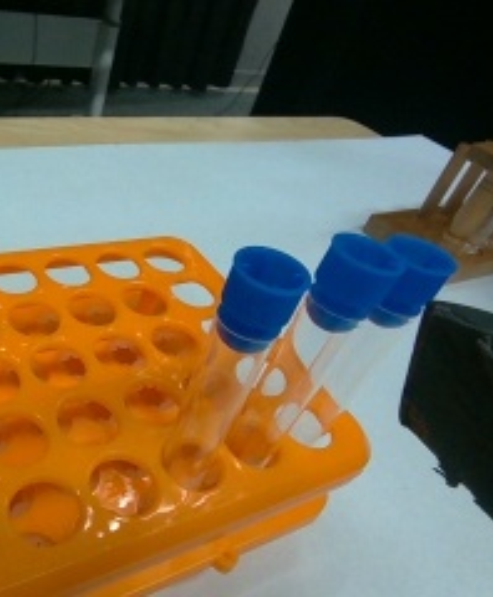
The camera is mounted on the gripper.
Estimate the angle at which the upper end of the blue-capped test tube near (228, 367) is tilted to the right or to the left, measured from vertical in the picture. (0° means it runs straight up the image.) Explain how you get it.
Ends: upper (281, 252); lower (175, 483)
Result: Right by 25 degrees
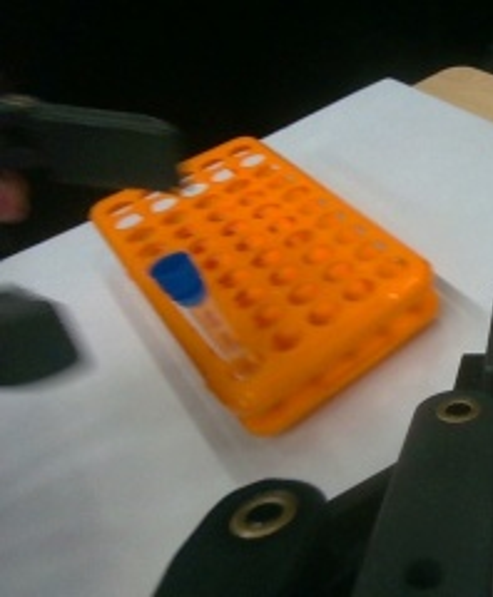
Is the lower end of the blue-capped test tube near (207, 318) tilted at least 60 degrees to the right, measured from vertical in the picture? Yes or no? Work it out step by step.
Ends: lower (249, 375); upper (163, 258)
Result: No
